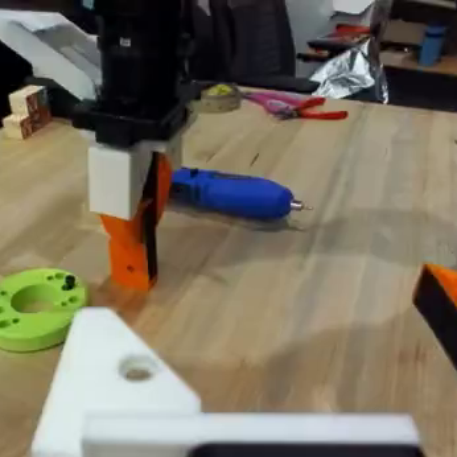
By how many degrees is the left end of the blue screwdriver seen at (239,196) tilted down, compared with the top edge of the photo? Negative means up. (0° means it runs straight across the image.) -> -10
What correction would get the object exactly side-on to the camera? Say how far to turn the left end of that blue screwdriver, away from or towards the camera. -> Turn it 15 degrees towards the camera
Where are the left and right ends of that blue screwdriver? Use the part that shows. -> (171,185) and (309,208)
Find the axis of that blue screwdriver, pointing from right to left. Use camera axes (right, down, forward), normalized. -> (-0.95, -0.18, 0.26)
